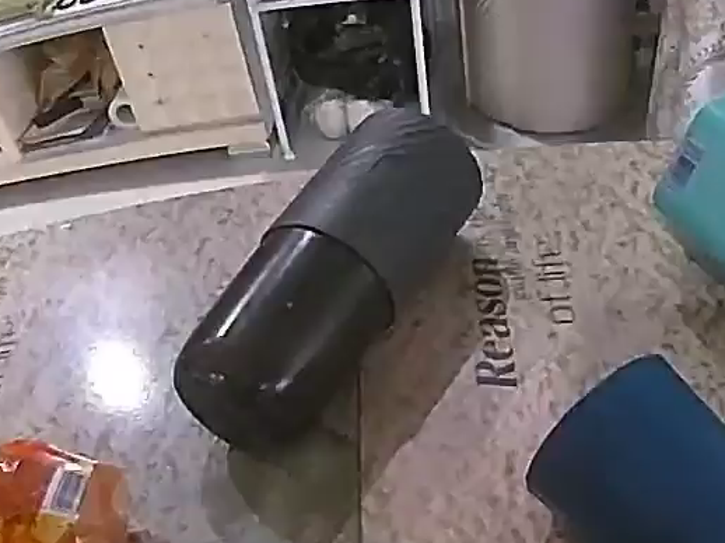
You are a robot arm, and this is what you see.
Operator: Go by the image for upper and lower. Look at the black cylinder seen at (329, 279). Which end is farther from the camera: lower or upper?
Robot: Upper.
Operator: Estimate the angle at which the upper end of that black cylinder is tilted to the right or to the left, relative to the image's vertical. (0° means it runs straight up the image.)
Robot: Right by 33 degrees.
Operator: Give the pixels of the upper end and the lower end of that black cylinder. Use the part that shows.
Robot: (437, 120) and (227, 443)
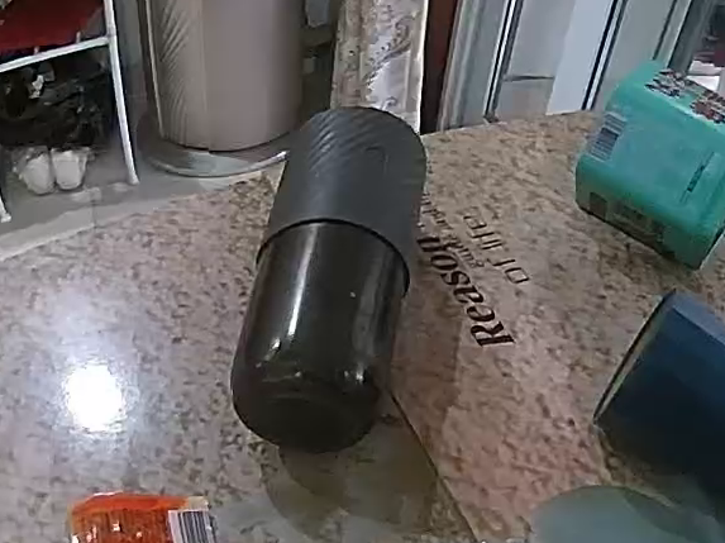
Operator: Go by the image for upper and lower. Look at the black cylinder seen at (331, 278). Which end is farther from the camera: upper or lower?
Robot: Upper.
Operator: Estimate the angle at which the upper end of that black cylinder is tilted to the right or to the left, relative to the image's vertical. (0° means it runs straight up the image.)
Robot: Right by 11 degrees.
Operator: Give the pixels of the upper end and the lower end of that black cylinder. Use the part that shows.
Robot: (367, 108) and (300, 449)
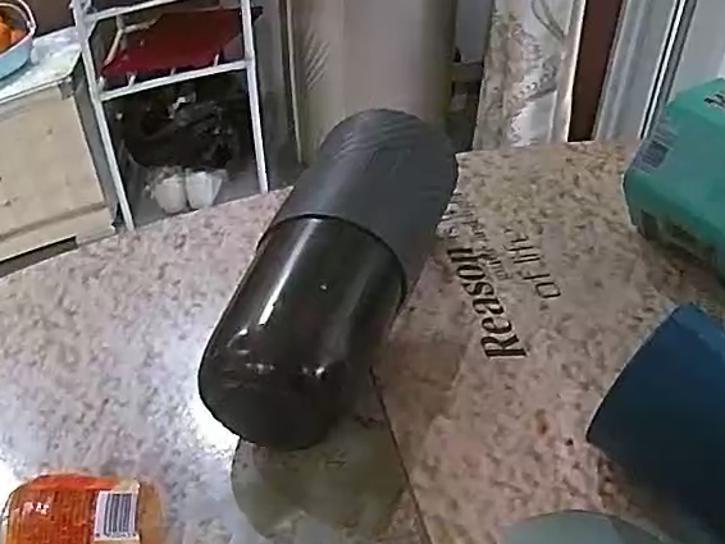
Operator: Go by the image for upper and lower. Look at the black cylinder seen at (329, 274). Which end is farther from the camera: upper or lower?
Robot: Upper.
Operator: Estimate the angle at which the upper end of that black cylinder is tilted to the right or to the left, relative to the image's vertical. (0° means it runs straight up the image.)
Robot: Right by 26 degrees.
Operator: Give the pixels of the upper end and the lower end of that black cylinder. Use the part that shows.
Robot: (417, 111) and (252, 445)
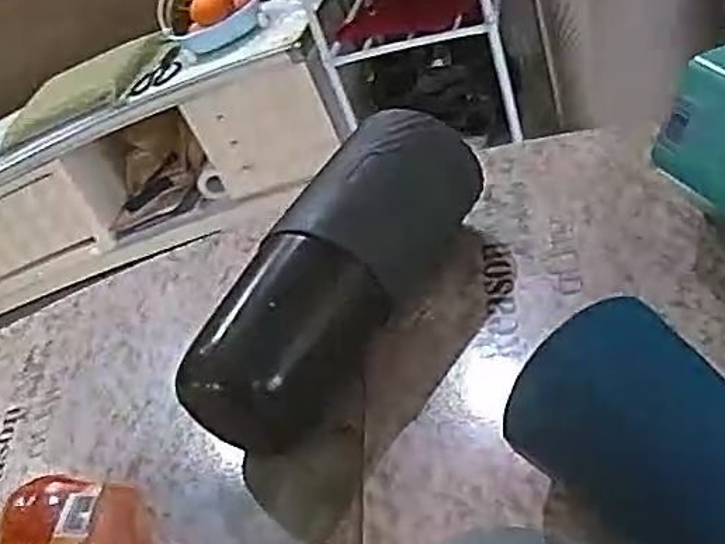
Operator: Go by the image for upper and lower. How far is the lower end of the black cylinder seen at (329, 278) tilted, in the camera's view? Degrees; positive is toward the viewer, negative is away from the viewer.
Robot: 25
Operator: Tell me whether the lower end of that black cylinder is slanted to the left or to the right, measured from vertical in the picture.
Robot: Left.
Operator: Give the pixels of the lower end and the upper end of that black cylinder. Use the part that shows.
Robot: (221, 438) and (450, 128)
